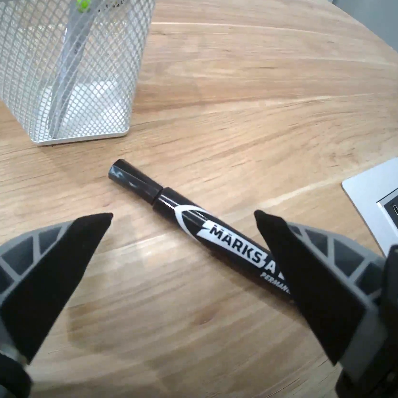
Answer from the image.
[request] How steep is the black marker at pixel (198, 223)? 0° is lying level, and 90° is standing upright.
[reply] 4 degrees
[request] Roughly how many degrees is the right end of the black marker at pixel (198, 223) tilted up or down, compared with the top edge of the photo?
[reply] Down by 33 degrees
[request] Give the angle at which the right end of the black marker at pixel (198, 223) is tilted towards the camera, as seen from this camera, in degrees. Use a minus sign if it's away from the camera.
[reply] 3
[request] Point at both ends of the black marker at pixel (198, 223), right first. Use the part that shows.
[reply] (296, 284) and (112, 165)
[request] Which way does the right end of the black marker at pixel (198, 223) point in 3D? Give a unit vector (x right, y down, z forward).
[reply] x=0.84, y=0.53, z=-0.10
